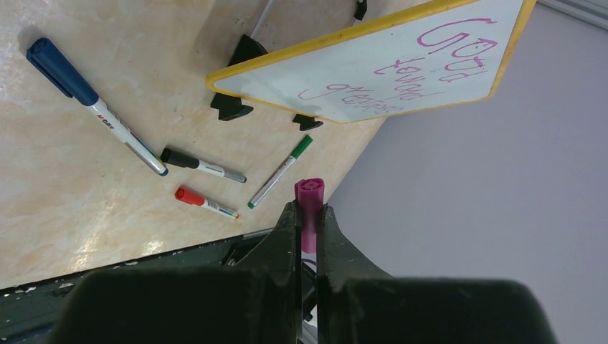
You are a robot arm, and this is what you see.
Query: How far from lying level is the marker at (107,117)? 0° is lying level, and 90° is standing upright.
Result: 0°
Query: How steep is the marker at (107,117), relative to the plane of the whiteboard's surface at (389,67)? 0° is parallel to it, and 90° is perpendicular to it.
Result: 26°
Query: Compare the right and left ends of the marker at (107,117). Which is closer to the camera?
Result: the left end
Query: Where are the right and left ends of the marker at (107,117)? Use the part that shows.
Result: (166,174) and (29,43)
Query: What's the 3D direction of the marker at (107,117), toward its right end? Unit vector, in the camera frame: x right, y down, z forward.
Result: [0.07, 0.45, 0.89]
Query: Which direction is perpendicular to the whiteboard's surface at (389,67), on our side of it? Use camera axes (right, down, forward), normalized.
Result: [0.10, 0.99, -0.01]
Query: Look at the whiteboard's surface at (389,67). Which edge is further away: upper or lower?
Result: the lower edge
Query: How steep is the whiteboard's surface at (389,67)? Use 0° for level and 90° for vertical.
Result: 48°
